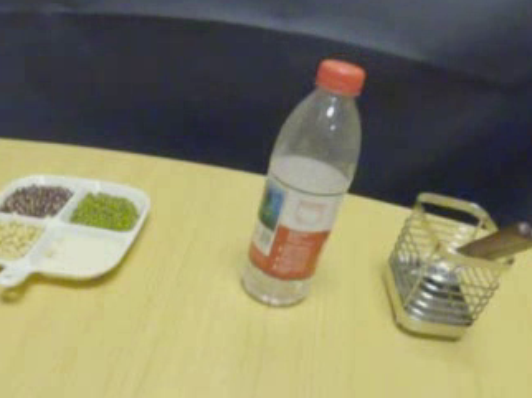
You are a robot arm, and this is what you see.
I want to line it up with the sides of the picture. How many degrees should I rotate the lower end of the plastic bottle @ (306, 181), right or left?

turn it 17° right

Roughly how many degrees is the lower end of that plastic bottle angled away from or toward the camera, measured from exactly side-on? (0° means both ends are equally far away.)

21° away

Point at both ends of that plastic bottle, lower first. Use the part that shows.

(268, 304) and (342, 60)

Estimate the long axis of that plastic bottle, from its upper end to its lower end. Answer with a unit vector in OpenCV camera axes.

(-0.21, 0.90, 0.38)

